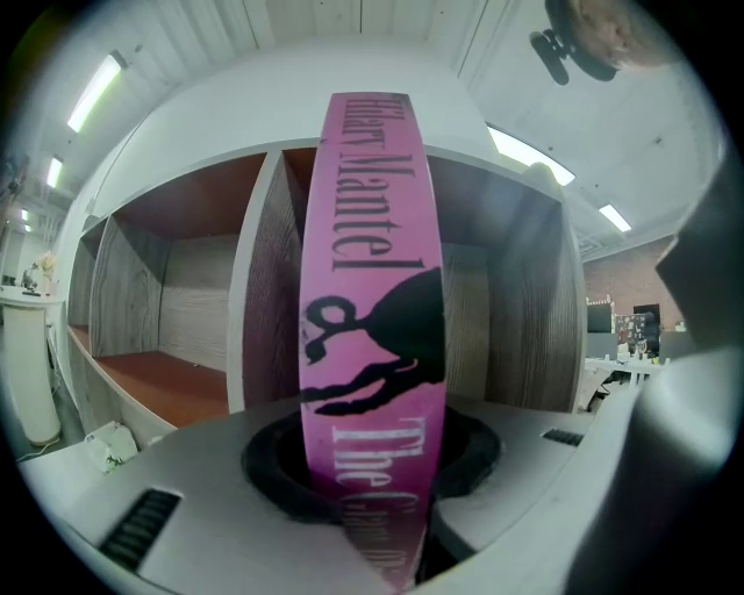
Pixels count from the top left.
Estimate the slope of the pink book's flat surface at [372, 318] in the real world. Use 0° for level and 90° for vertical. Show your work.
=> Normal (right, down, forward): x=-0.01, y=-0.13, z=-0.99
Up: x=-0.05, y=0.99, z=-0.13
Result: 90°
